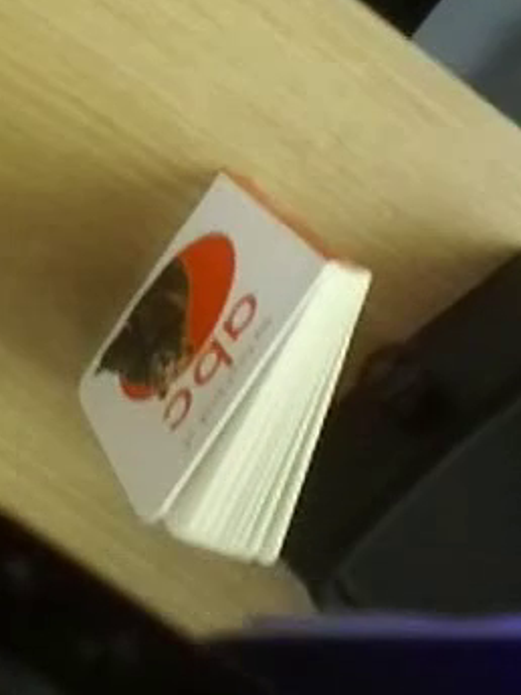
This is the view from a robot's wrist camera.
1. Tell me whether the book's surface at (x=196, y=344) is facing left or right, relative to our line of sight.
left
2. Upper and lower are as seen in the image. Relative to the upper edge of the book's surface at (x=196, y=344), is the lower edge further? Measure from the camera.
no
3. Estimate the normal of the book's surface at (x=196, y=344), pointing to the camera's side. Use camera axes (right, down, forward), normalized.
x=-0.77, y=-0.45, z=-0.45
